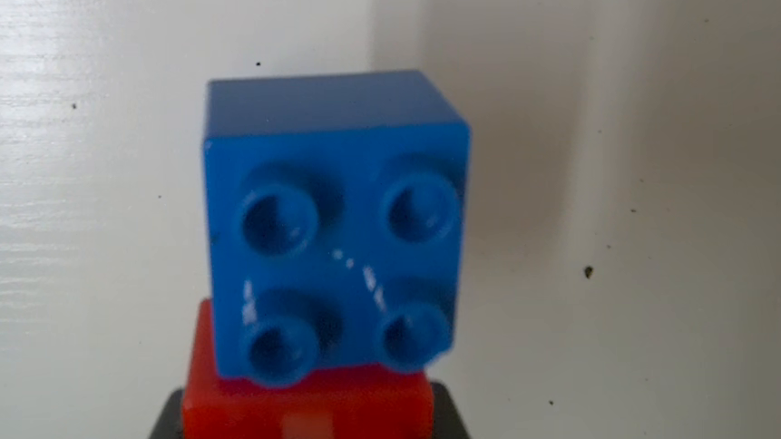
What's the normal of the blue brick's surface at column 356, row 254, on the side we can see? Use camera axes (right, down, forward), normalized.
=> (0.22, 0.35, -0.91)
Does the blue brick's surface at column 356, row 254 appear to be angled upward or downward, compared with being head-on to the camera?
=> downward
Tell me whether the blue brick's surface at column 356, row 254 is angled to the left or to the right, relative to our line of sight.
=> to the right
